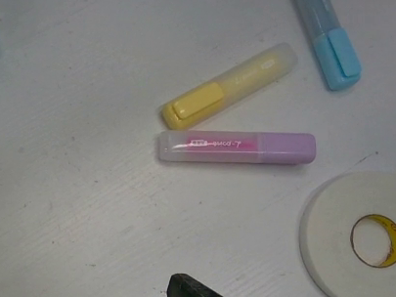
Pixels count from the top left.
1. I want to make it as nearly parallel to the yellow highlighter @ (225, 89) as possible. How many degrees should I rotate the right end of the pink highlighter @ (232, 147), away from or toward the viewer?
Turn it away from the viewer by 14°.
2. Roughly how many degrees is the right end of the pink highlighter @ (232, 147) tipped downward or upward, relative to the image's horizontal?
Downward by 1°.
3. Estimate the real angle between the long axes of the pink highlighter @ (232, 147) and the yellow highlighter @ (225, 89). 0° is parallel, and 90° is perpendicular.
32°.
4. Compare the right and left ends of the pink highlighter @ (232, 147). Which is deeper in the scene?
The right end.
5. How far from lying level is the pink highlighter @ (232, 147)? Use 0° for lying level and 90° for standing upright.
3°.
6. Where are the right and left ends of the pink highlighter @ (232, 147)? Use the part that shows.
(316, 149) and (158, 146)
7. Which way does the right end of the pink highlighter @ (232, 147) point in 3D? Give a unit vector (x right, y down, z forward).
[0.96, 0.05, 0.28]
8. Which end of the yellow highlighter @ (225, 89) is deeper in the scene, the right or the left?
The right end.
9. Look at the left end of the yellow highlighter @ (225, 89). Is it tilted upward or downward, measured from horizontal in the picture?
Downward.
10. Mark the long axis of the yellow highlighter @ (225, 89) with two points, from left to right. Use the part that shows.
(165, 121) and (295, 53)
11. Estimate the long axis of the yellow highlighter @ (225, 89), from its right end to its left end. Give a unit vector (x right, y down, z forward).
[-0.76, 0.41, -0.50]
